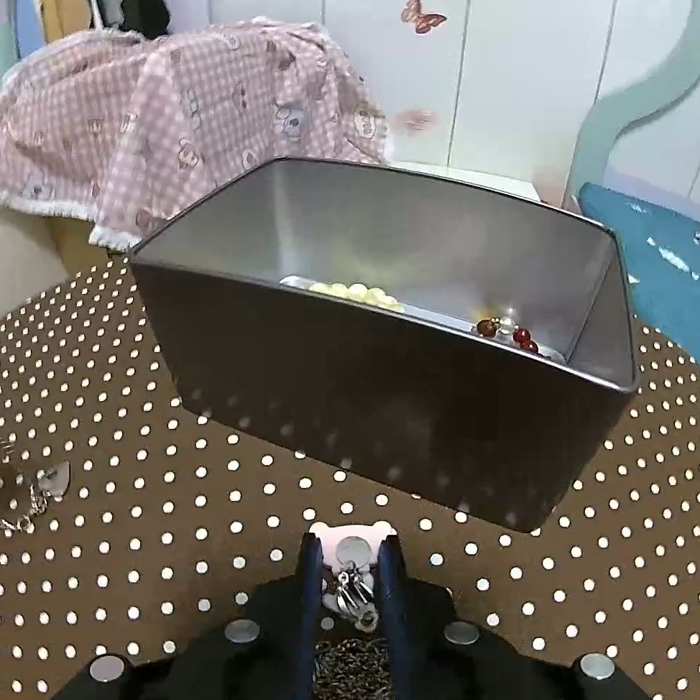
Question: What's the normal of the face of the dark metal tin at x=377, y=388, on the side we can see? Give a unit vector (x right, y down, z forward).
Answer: x=-0.39, y=0.62, z=-0.68

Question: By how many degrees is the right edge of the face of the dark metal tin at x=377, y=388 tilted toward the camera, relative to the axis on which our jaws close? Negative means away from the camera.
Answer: 23

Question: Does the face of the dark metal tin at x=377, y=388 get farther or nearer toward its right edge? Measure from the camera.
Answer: nearer

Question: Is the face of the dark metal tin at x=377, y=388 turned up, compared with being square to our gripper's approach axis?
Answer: no

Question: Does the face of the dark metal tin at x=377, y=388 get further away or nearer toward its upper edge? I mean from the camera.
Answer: nearer

